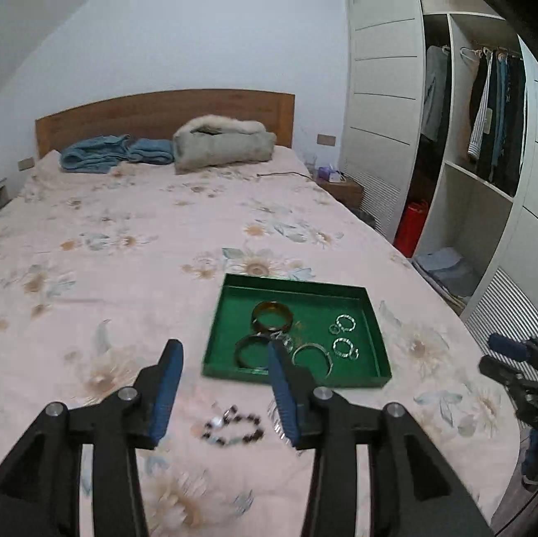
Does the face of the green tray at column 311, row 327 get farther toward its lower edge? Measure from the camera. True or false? false
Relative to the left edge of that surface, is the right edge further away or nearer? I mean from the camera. further away
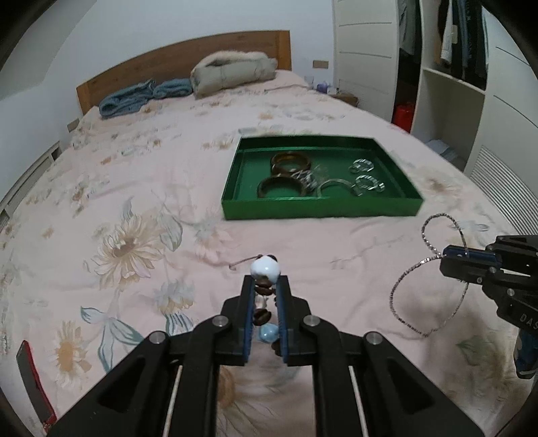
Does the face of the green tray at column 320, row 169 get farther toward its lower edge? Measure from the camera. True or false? false
